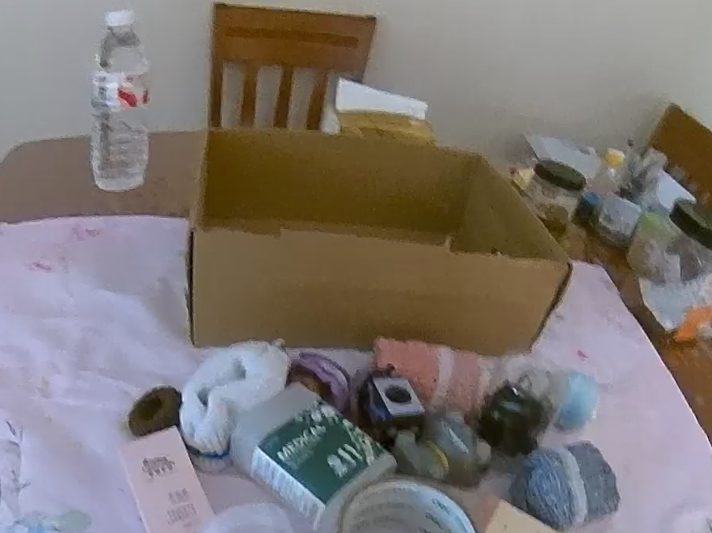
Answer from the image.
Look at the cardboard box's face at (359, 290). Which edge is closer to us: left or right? Left
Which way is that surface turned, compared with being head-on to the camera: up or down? Down
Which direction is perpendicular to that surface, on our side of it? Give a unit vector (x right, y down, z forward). [0.14, 0.59, -0.80]
